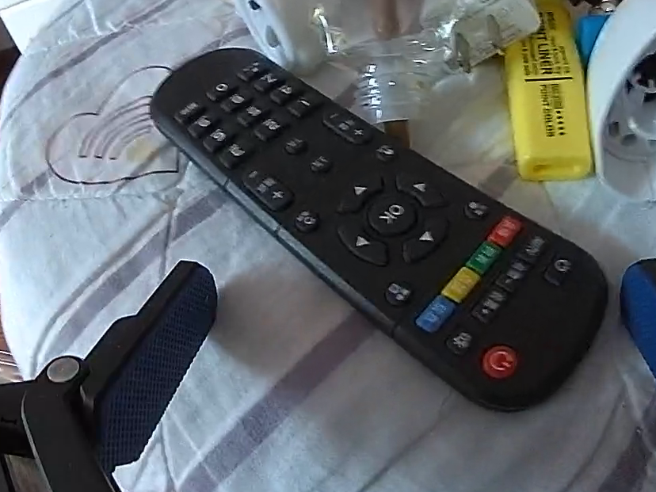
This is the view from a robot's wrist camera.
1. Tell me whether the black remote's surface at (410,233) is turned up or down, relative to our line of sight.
up
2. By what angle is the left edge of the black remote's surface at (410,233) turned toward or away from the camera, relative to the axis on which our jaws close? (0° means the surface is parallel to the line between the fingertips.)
0 deg
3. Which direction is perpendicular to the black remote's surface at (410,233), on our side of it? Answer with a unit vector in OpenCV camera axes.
(-0.14, -0.48, -0.87)
